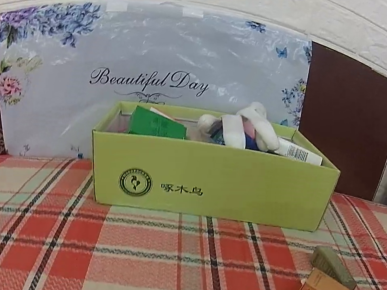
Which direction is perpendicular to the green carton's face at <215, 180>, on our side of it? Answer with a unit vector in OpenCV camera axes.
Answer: x=0.04, y=0.36, z=-0.93
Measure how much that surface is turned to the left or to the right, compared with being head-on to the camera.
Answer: 6° right
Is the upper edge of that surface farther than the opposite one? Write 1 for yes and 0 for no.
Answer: 0
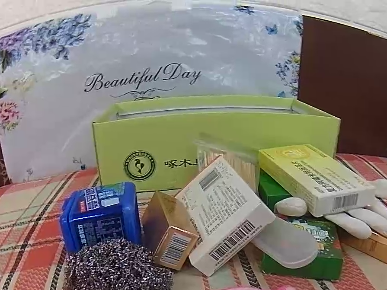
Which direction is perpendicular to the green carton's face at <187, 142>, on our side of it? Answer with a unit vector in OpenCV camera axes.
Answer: x=0.07, y=0.28, z=-0.96
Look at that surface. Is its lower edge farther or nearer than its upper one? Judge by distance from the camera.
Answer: farther
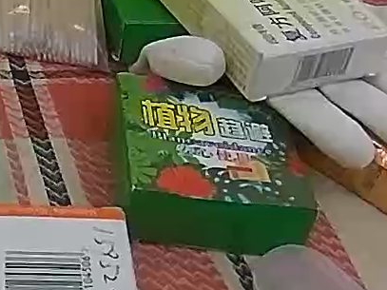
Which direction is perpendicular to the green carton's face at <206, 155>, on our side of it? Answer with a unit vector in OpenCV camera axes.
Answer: x=0.27, y=-0.78, z=-0.57
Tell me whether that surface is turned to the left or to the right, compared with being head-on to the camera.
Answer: right
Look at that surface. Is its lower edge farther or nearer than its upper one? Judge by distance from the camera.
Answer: nearer
